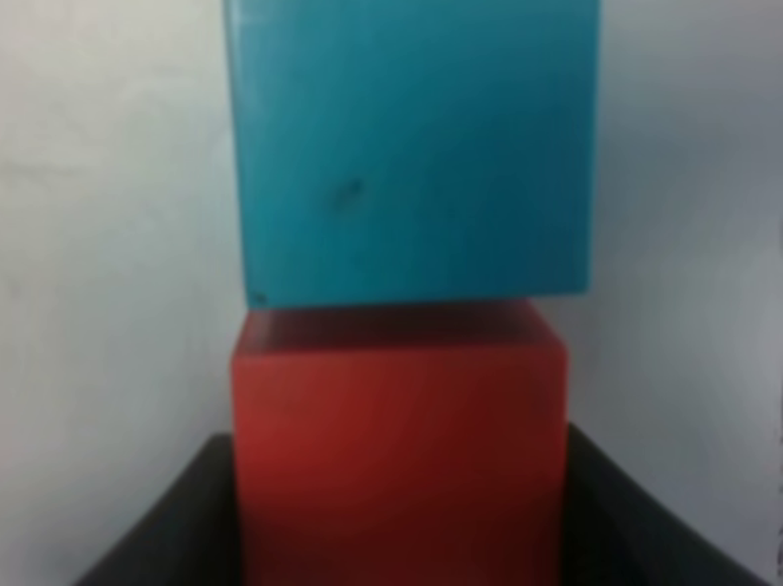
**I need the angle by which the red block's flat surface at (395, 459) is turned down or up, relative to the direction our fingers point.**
9° up

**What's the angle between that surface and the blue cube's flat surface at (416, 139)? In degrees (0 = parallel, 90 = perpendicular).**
1°

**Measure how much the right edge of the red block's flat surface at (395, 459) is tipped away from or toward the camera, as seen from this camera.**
5° away

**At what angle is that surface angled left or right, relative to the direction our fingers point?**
2° right

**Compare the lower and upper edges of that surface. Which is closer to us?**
upper

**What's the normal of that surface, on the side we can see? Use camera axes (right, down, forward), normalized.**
(0.08, 0.25, -0.96)

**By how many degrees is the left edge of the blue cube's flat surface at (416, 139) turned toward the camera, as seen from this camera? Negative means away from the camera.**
8

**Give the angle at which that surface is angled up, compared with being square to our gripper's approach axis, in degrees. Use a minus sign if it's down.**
10

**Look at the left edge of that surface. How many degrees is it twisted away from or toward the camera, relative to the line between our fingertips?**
3° toward

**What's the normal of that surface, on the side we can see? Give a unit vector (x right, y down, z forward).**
(0.10, 0.25, -0.96)

